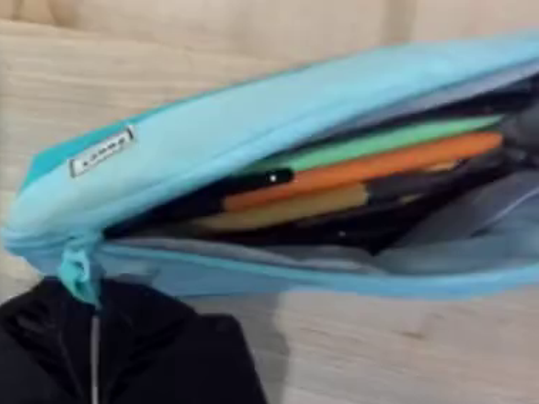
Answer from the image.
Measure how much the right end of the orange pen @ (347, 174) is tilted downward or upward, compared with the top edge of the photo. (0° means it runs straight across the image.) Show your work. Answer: Ends: right (502, 135); left (223, 205)
Result: Up by 14°.
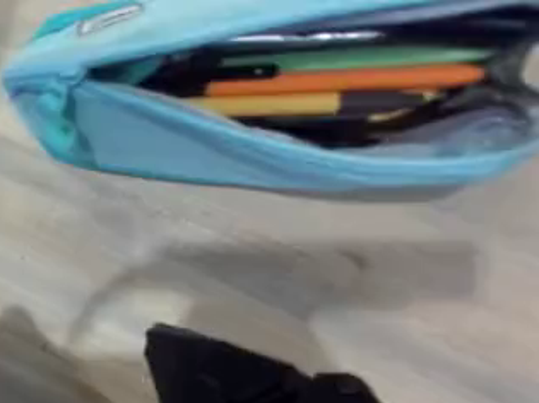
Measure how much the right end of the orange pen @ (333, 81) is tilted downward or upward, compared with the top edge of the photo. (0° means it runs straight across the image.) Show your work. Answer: Ends: right (485, 72); left (206, 89)
Result: Up by 3°.
